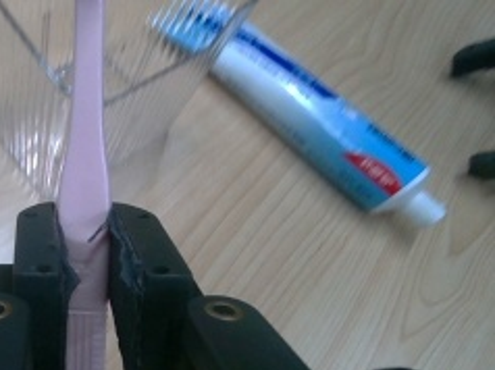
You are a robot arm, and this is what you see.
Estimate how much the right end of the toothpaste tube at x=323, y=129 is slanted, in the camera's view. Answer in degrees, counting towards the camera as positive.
4
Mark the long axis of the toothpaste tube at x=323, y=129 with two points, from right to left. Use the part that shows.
x=433, y=223 and x=225, y=46
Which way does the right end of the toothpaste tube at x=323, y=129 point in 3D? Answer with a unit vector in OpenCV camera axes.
(0.70, 0.71, -0.09)
